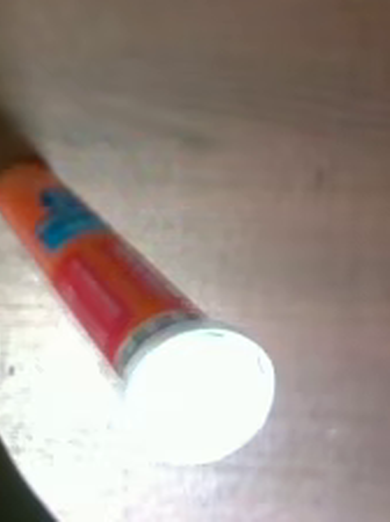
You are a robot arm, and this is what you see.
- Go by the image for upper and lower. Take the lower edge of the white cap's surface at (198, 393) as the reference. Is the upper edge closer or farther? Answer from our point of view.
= closer
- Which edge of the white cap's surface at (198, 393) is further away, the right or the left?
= the right edge
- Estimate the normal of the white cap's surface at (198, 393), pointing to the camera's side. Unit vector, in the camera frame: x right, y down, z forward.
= x=0.40, y=0.33, z=-0.86
